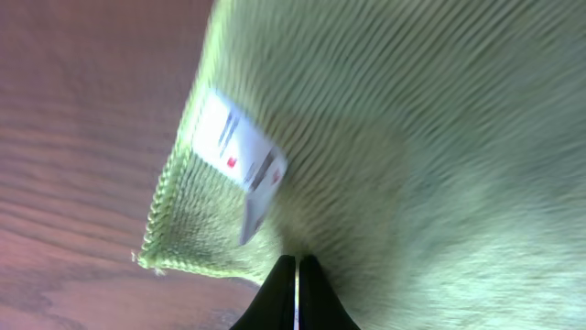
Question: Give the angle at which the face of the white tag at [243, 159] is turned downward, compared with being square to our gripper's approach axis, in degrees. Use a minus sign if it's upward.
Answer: -5

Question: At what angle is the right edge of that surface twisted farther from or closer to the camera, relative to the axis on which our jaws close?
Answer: 13 degrees closer

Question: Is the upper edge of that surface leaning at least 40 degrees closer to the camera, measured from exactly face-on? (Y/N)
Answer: N

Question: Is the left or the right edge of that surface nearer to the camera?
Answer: Right

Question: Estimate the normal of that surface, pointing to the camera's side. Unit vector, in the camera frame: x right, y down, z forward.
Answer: (-0.23, 0.35, -0.91)

